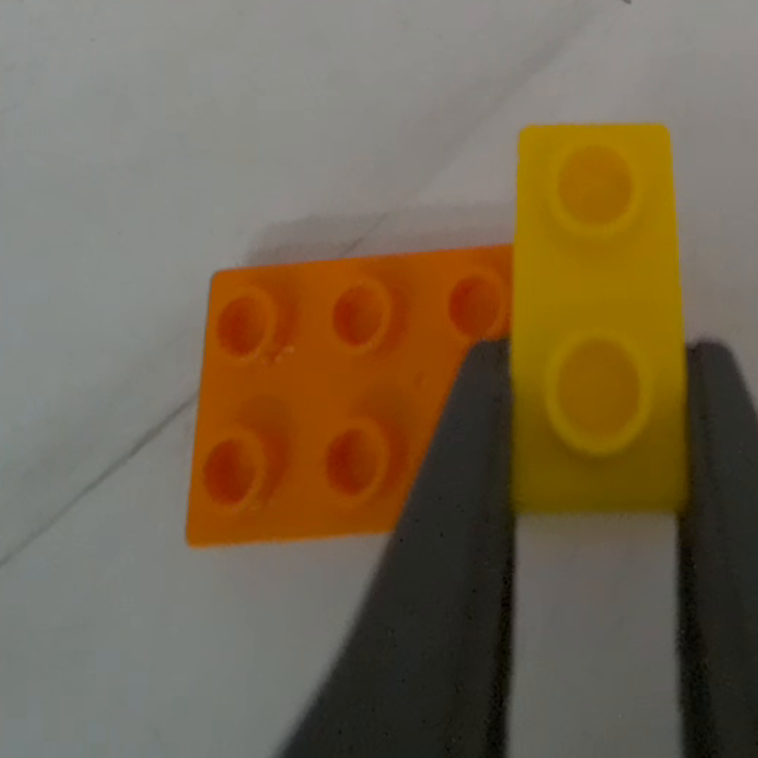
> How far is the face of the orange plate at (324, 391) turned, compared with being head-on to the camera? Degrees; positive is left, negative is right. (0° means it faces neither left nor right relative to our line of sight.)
16
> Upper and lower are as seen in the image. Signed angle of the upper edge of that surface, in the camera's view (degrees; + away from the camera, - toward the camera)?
0
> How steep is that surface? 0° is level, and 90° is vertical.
4 degrees
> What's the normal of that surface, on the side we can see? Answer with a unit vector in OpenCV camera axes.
x=-0.23, y=0.00, z=-0.97
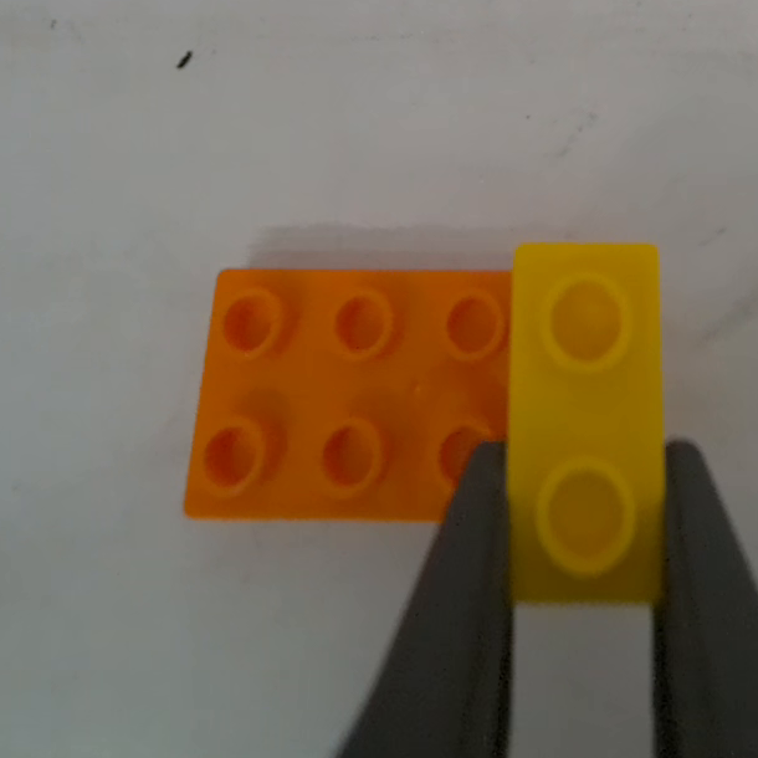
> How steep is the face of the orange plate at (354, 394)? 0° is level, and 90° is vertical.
7 degrees
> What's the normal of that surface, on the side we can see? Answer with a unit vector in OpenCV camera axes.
x=-0.23, y=0.08, z=-0.97
